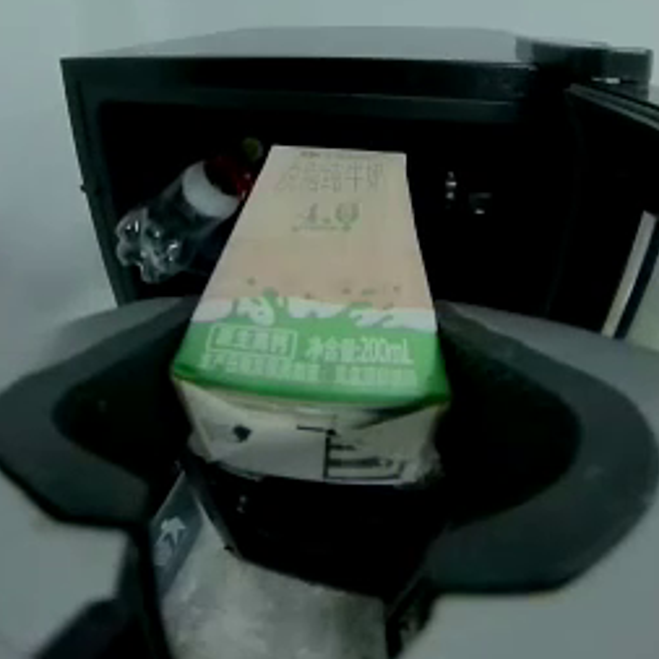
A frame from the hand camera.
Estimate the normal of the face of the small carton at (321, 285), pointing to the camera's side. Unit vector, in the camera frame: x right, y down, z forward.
x=0.07, y=-0.59, z=-0.81
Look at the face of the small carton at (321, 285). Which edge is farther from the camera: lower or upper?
The upper edge
